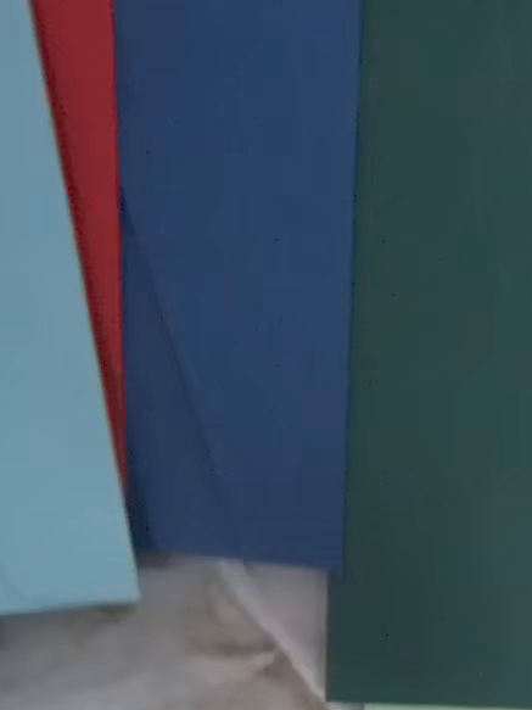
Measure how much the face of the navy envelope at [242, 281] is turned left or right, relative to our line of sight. Left by 5 degrees.
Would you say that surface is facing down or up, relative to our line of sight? Up.
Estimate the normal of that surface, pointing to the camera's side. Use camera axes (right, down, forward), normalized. (-0.07, -0.26, -0.96)
